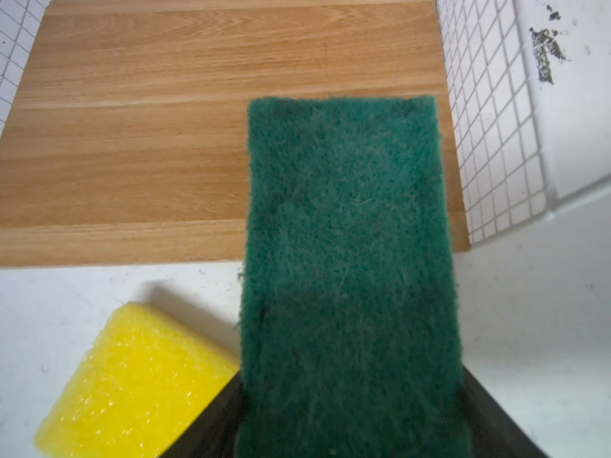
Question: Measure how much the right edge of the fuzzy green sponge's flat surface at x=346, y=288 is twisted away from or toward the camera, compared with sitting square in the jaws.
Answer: 0°

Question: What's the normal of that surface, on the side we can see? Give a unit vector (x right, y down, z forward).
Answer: [-0.17, -0.21, -0.96]

